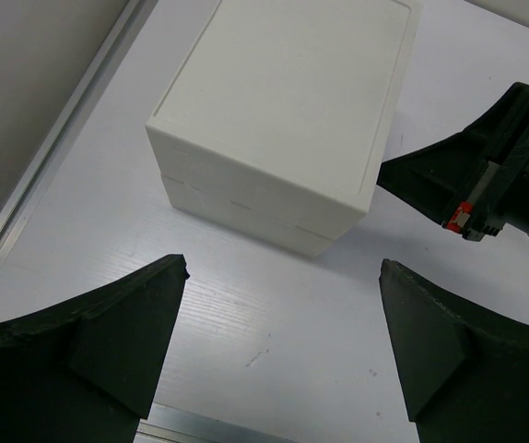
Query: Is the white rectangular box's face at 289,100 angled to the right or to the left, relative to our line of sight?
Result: Right
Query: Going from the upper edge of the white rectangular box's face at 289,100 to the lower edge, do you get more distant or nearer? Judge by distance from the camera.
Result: Nearer
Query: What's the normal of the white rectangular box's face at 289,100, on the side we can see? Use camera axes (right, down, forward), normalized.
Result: (0.12, -0.31, -0.94)
